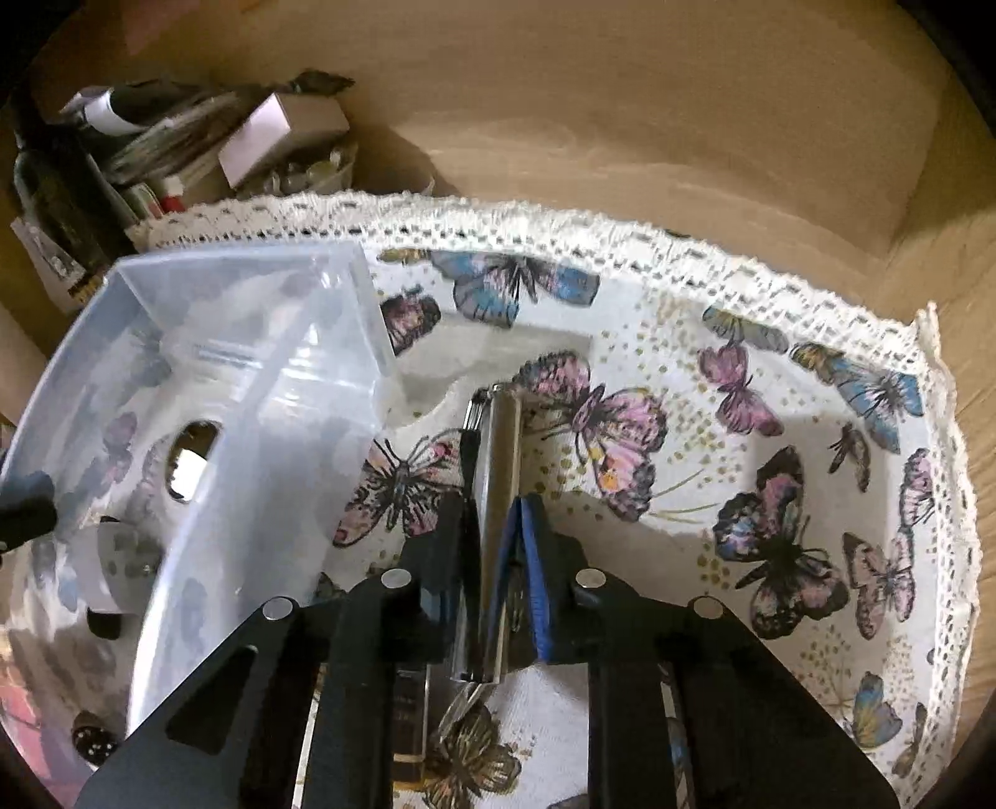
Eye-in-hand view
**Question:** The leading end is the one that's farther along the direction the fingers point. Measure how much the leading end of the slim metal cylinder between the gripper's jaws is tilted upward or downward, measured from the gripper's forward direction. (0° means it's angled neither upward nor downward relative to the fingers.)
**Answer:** 39° upward.

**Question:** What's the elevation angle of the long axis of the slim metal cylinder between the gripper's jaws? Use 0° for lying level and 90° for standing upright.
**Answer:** 6°.

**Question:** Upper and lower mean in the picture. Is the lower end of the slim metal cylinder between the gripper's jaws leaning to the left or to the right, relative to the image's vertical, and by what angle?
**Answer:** 6° to the left.

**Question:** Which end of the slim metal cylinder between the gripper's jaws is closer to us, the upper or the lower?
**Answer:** The lower end.

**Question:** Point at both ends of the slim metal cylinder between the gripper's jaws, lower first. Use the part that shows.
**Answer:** (x=475, y=682) and (x=504, y=384)

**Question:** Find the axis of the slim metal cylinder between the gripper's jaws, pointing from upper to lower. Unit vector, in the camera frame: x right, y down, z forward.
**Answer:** (-0.08, 0.79, -0.60)

